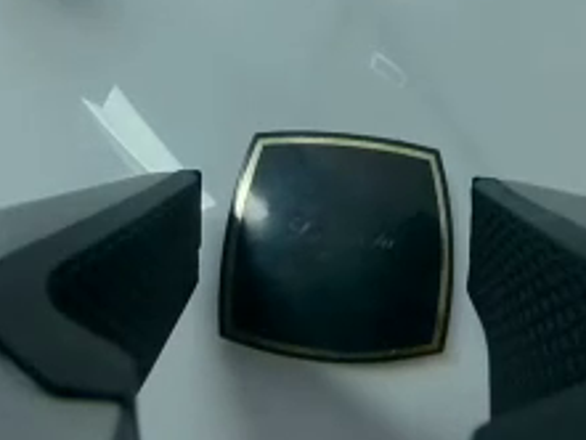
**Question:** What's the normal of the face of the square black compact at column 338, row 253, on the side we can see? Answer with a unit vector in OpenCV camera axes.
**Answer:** (-0.04, -0.14, -0.99)

